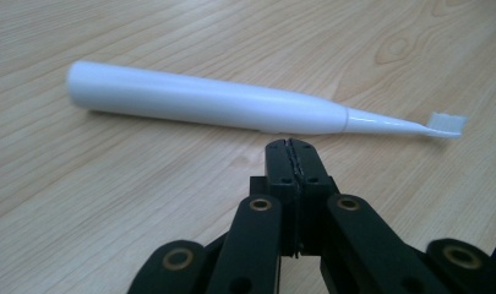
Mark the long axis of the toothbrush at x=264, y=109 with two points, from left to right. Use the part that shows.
x=67, y=84 and x=462, y=135
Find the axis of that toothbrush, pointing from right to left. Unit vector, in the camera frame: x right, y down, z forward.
[-0.99, -0.10, -0.13]
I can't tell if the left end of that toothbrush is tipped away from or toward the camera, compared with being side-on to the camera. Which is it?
Toward.
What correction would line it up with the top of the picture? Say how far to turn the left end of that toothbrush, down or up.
Turn it 7° down.
